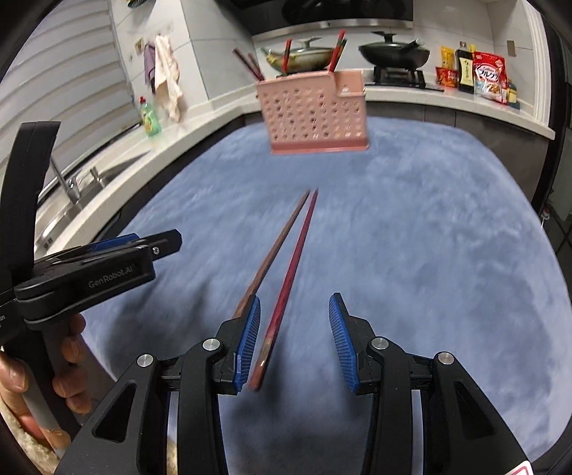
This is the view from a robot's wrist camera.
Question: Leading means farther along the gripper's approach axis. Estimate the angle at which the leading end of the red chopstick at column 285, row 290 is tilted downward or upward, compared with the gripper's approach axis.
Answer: Upward by 33 deg

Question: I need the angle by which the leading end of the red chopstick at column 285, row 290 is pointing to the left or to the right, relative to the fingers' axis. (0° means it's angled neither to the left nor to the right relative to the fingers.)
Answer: To the right by 16 deg

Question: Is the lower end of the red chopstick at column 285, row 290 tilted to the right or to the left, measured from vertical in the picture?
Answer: To the left

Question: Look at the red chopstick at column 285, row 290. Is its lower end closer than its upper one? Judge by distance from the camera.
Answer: Yes

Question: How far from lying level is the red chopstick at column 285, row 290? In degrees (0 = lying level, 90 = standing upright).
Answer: 1 deg

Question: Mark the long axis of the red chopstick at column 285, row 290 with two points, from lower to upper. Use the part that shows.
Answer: column 253, row 390 and column 317, row 189

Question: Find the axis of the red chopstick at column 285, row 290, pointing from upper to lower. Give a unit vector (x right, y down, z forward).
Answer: x=-0.26, y=0.69, z=-0.67

